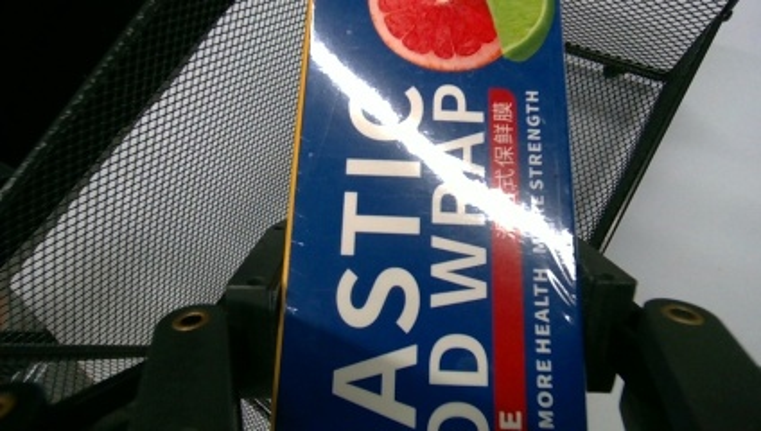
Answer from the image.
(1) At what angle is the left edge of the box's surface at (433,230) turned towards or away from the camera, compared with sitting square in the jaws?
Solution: Away by 2 degrees.
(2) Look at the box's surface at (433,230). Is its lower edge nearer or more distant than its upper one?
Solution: Nearer.
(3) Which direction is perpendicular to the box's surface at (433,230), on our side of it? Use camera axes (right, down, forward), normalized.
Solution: x=-0.02, y=-0.23, z=-0.97
